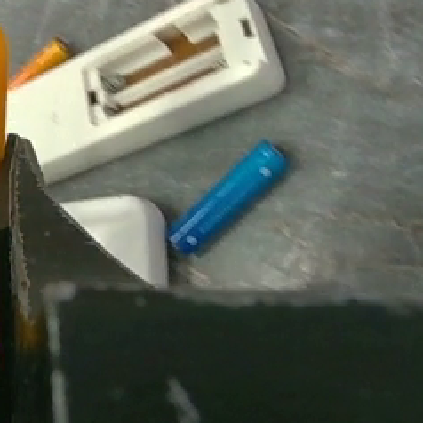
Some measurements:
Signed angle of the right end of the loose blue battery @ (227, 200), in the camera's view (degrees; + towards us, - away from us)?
10
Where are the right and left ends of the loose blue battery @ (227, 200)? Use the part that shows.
(281, 149) and (174, 250)
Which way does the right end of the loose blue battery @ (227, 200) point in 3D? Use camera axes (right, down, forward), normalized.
(0.70, -0.68, -0.19)
